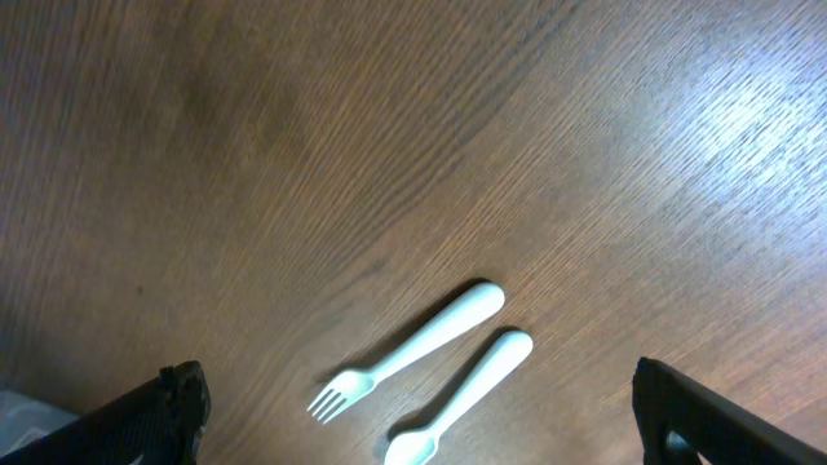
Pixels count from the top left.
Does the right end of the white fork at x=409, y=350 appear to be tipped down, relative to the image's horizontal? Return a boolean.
False
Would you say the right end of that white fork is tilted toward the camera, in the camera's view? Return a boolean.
True
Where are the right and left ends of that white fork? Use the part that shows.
x=502, y=290 and x=310, y=414
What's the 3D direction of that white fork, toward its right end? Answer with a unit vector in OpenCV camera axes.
[0.73, -0.58, -0.37]
